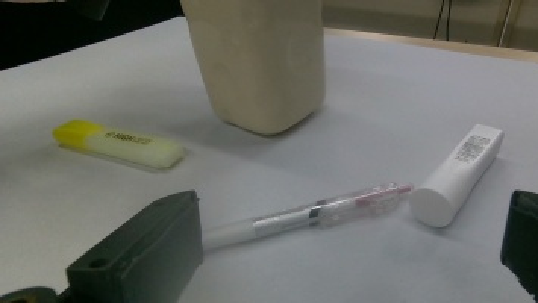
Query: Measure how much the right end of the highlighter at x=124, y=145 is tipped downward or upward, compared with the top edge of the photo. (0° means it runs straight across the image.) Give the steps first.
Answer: Ends: right x=183, y=158; left x=54, y=129
Result: Downward by 13 deg
